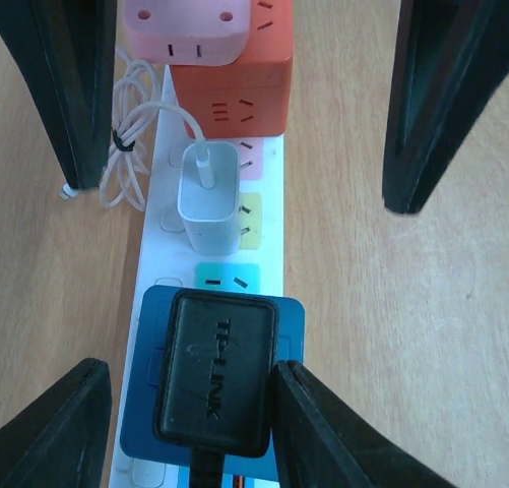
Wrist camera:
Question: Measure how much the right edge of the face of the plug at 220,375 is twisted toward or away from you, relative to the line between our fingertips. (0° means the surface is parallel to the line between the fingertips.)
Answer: 7 degrees toward me

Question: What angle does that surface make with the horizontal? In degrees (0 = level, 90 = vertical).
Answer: 1 degree

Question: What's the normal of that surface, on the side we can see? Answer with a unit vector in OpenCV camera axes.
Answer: [0.02, -0.34, -0.94]

